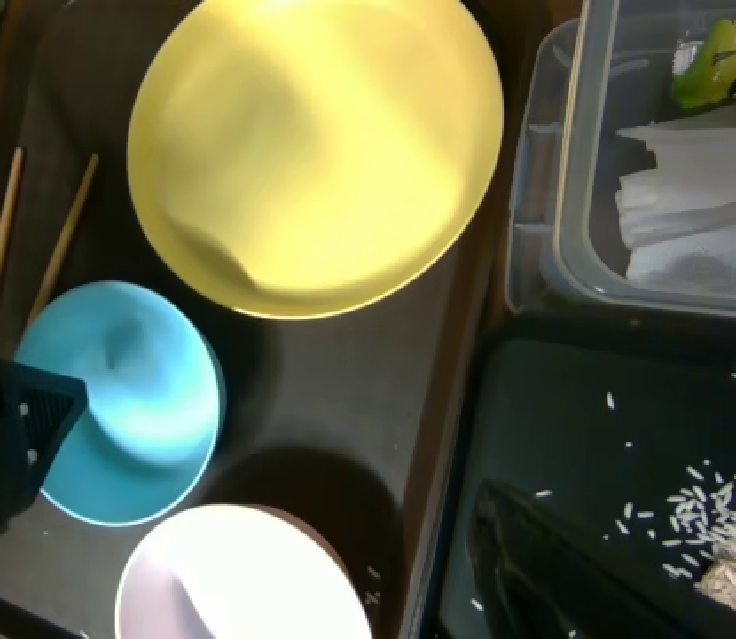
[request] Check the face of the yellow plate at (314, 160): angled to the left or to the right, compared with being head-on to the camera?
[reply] left
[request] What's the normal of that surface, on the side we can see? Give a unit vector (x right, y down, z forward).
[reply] [-0.08, -0.05, -1.00]
